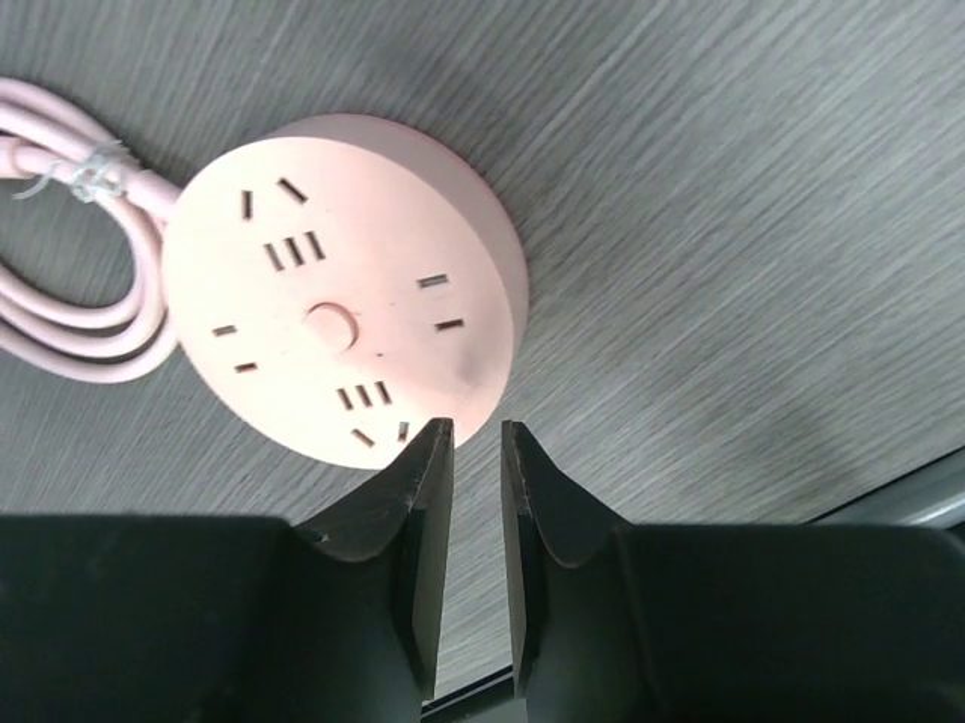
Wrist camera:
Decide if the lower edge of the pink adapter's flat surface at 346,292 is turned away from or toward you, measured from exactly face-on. Away from me
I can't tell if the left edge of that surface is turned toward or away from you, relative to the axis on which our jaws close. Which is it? Away from me
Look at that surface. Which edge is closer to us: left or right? The right edge
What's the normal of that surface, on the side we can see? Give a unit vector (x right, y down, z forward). x=-0.18, y=0.50, z=-0.85
